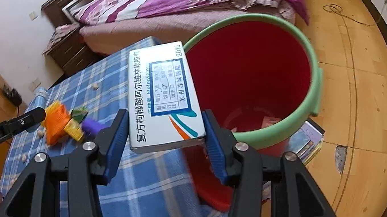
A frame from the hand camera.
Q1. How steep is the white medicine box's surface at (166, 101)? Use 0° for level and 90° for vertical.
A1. 21 degrees.

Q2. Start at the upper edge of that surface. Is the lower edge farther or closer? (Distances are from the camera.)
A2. Closer.

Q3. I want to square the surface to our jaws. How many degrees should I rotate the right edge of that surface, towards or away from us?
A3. Turn it 9 degrees away from us.

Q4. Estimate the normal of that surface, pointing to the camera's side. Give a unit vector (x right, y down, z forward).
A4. [-0.01, -0.42, -0.91]

